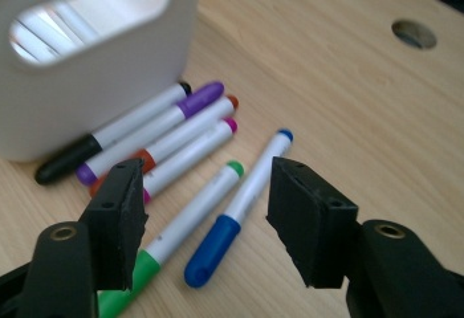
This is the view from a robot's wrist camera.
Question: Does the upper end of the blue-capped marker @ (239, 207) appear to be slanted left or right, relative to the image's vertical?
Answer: Right.

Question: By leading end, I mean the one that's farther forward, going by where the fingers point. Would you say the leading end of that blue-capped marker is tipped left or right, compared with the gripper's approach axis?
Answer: Right.

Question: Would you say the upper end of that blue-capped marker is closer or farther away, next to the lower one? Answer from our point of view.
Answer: Farther away.

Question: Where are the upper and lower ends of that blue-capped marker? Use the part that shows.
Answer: (287, 129) and (190, 286)

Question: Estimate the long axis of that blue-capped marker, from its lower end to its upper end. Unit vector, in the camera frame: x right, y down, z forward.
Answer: [0.48, -0.69, 0.55]

